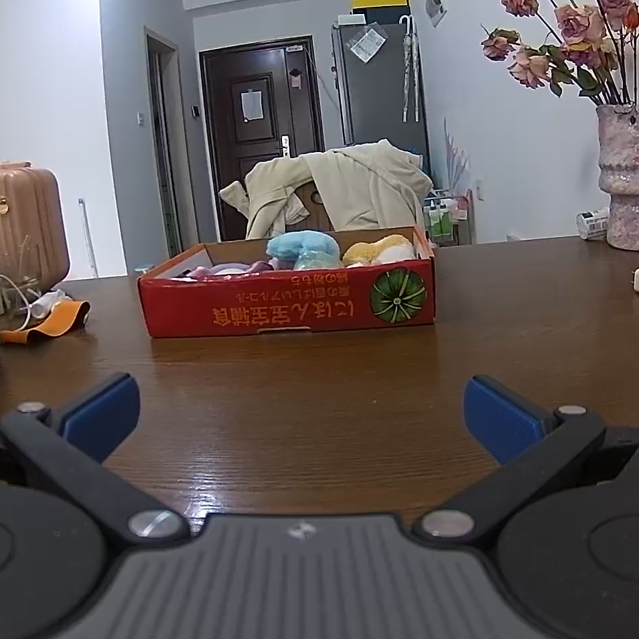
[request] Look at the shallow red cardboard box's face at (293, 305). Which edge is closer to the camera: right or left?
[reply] Right.
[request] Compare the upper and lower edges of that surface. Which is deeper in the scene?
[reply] Lower.
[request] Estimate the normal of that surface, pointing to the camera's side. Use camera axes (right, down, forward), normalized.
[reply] [-0.11, 0.37, -0.92]
